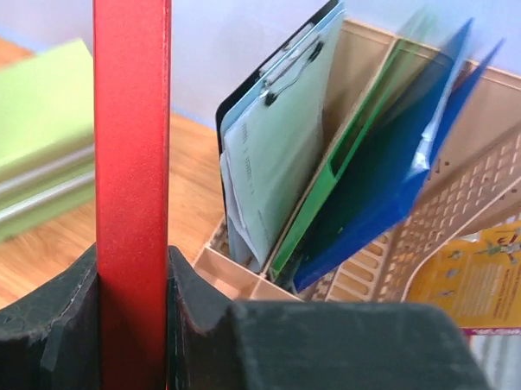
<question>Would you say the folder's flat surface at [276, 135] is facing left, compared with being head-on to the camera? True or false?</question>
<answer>false</answer>
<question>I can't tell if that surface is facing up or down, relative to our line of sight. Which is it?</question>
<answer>down</answer>
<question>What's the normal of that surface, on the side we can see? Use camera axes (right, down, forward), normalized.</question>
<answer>[0.83, 0.38, -0.41]</answer>
